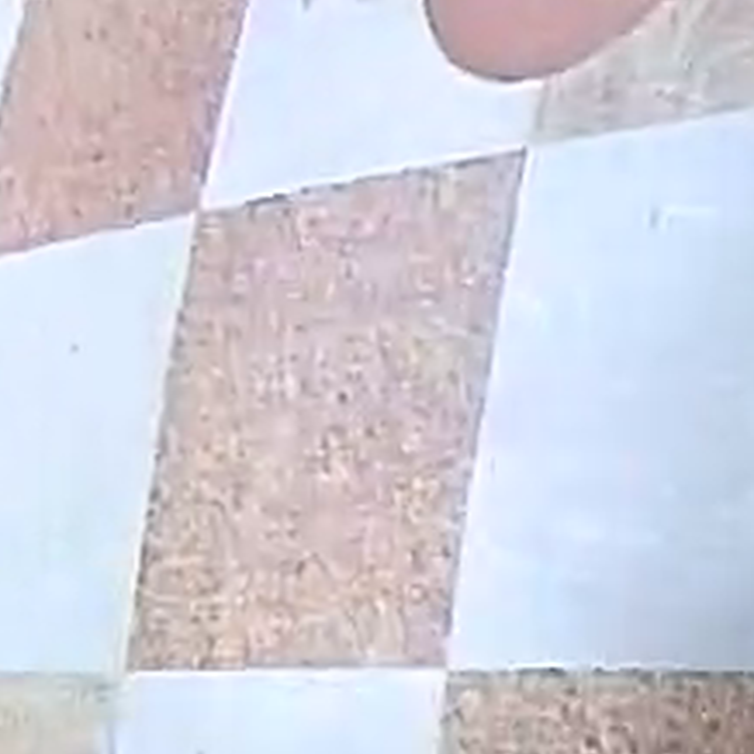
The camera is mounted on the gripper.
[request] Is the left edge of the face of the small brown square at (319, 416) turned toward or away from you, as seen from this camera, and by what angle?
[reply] 48 degrees away
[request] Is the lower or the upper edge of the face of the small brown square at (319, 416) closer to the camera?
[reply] lower
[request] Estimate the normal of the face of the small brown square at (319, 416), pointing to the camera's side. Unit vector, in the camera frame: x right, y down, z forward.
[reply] [-0.70, -0.24, -0.67]
